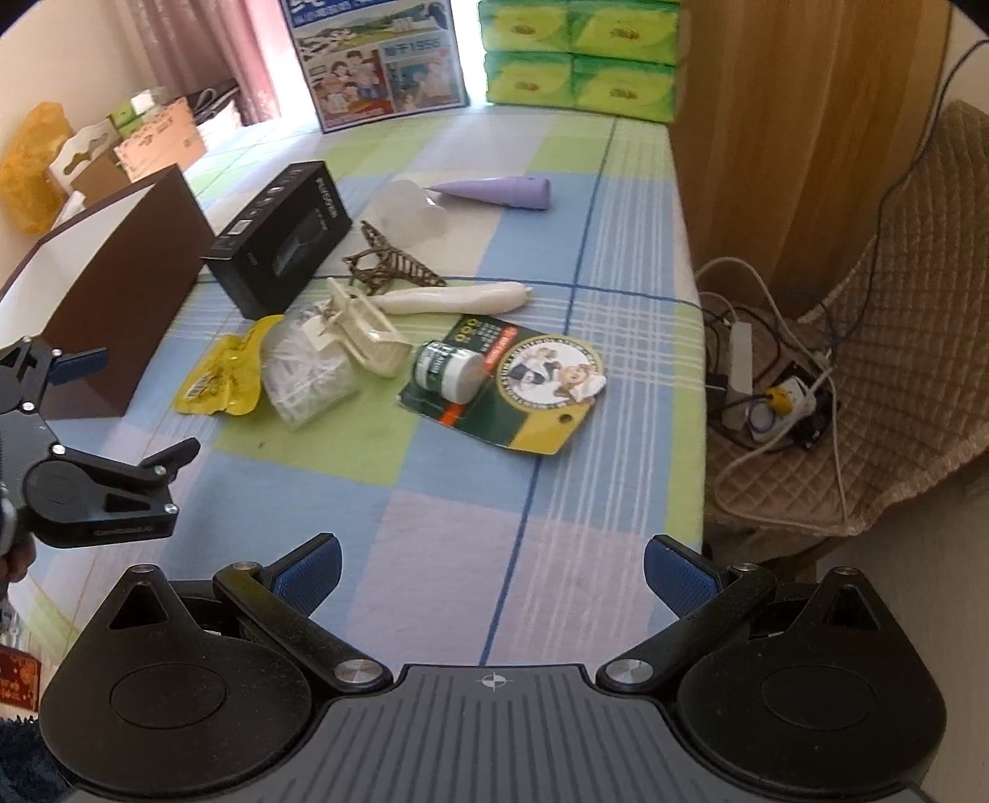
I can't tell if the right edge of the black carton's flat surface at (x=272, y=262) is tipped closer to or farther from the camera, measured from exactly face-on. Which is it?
Farther.
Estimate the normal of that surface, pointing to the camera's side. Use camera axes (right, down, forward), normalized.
x=0.92, y=0.23, z=-0.33
